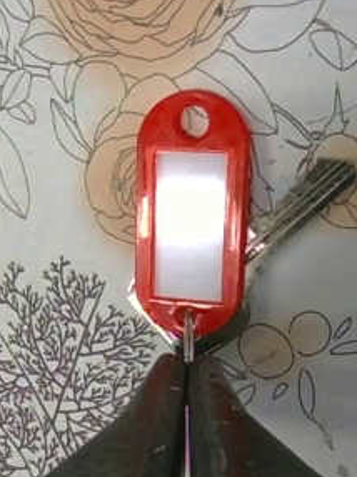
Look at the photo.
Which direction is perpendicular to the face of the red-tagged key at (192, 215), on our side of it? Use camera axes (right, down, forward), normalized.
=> [-0.19, 0.17, -0.97]
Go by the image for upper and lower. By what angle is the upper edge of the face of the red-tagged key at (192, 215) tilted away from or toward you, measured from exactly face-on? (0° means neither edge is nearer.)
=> Toward by 8°
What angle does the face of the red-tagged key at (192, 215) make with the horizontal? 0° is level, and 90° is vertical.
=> 4°
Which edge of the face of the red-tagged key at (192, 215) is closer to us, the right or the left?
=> Right
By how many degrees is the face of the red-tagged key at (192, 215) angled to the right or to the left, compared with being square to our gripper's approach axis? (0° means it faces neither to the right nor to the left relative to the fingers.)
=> Left by 12°
